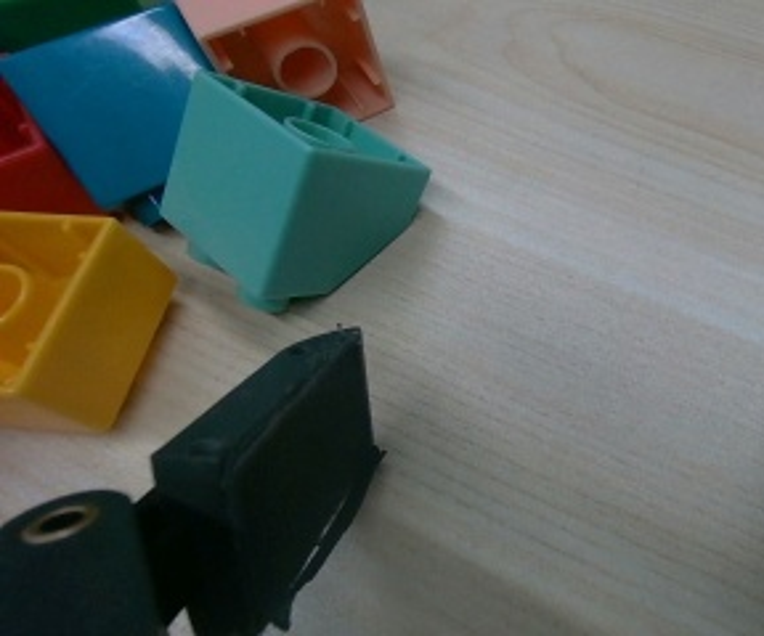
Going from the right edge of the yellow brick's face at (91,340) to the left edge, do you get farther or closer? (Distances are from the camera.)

closer

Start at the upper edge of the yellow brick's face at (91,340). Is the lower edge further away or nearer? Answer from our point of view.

further away

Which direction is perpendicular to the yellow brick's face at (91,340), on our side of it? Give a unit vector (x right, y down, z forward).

[0.94, 0.11, -0.33]

